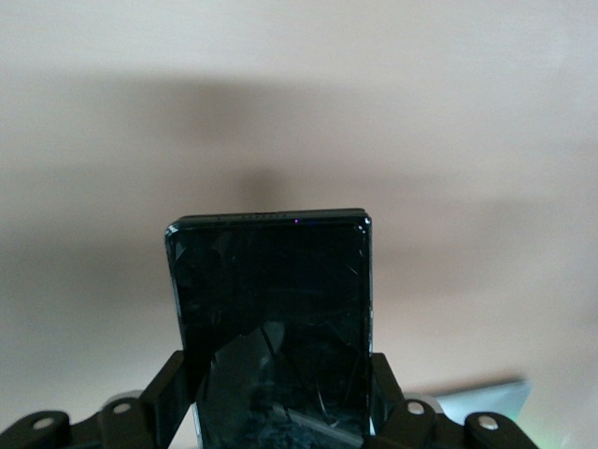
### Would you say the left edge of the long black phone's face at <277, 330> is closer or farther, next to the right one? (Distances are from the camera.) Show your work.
Normal (right, down, forward): (-0.07, 0.23, -0.97)
Result: Farther

